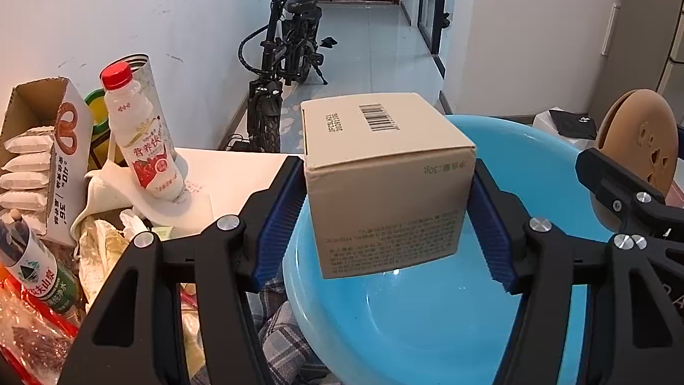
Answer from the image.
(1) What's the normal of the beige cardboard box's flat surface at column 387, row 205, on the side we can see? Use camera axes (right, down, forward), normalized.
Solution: x=0.12, y=0.57, z=-0.81
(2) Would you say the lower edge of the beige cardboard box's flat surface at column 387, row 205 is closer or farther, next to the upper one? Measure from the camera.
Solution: Farther
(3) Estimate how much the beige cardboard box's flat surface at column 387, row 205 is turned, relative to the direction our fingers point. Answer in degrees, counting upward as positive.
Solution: 0
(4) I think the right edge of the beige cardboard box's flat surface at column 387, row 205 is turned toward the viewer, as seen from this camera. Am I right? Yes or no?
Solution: No
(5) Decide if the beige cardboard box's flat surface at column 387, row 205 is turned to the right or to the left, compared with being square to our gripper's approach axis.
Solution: To the right
